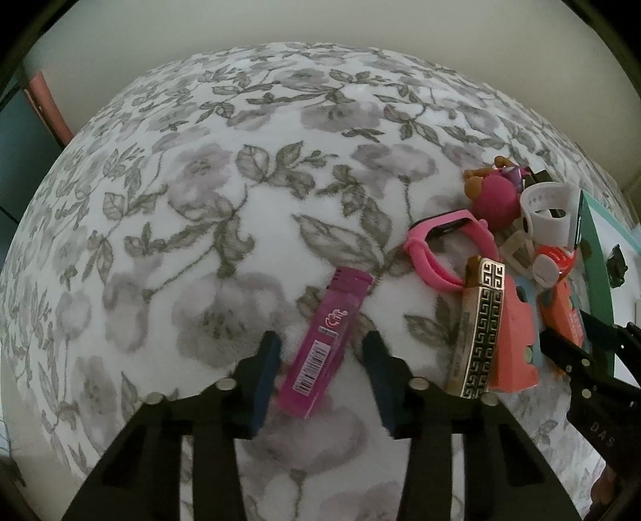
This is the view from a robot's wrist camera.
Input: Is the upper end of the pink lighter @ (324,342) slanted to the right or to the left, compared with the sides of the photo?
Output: To the right.
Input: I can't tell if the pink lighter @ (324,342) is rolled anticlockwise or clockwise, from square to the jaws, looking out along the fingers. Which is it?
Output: Clockwise.
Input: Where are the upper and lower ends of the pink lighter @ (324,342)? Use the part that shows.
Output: (356,268) and (291,414)
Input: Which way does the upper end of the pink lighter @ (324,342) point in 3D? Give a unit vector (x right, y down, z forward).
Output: x=0.40, y=-0.83, z=0.39
